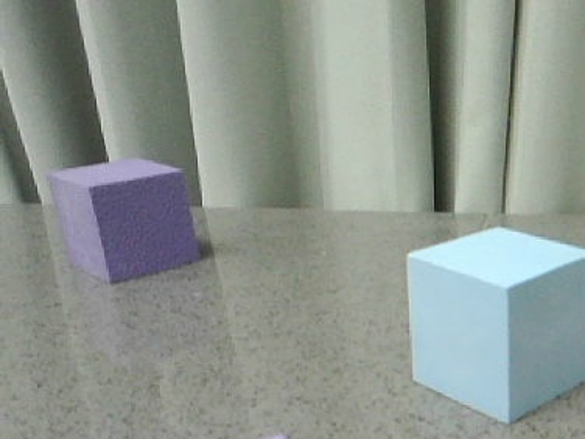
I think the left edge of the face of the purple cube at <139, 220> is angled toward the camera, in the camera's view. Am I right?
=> yes
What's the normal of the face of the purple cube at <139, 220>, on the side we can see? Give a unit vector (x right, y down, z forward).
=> x=0.59, y=0.13, z=-0.79
